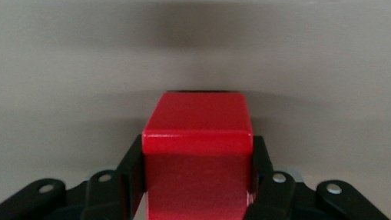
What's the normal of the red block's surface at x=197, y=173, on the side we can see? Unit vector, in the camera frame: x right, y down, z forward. x=-0.07, y=0.38, z=-0.92
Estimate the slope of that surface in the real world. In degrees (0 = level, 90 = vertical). 2 degrees.
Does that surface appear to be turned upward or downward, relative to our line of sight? Downward.
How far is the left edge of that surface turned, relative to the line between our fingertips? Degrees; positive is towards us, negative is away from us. 0
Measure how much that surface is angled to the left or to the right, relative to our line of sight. To the left by 4 degrees.
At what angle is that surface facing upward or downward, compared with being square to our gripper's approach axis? Downward by 4 degrees.
